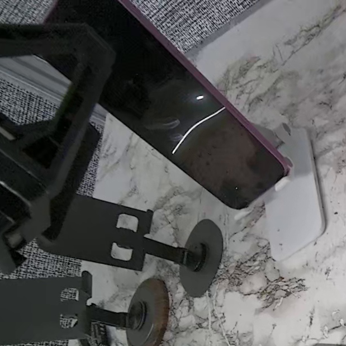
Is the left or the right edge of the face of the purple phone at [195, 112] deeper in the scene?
Left
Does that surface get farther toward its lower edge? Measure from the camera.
Yes
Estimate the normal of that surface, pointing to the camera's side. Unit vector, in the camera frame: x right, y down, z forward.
[-0.22, 0.60, -0.77]
